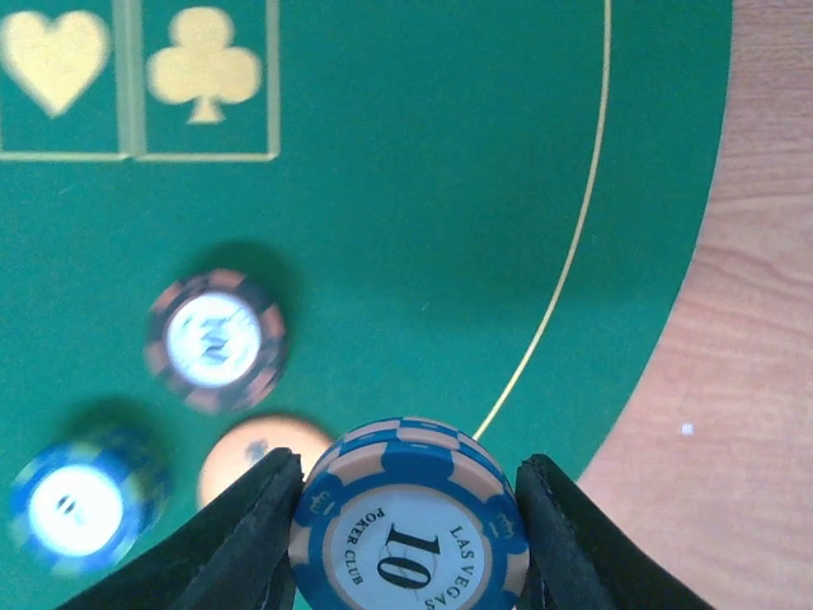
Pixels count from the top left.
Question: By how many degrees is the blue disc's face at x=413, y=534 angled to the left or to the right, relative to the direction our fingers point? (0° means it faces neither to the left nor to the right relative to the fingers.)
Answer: 2 degrees left

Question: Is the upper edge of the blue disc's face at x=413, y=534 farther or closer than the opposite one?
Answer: closer

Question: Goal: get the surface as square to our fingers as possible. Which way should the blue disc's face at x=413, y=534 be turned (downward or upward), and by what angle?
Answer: turn it 17 degrees down

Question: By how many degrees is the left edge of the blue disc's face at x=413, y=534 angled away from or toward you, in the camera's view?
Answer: 2 degrees away

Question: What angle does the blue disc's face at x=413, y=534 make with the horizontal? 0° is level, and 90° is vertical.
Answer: 3 degrees

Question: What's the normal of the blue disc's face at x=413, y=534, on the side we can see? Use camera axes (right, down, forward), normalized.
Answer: [-0.05, 0.15, -0.99]

